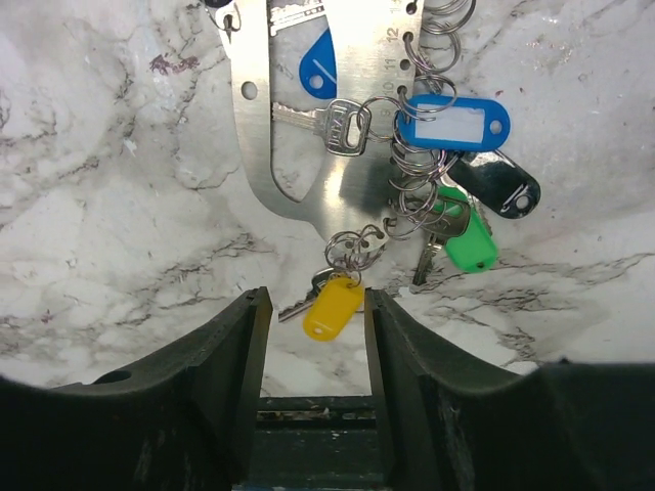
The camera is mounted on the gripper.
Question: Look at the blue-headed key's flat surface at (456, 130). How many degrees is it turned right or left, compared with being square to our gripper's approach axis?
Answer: 0°

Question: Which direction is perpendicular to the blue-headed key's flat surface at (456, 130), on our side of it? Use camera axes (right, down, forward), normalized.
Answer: [-0.01, 0.14, -0.99]

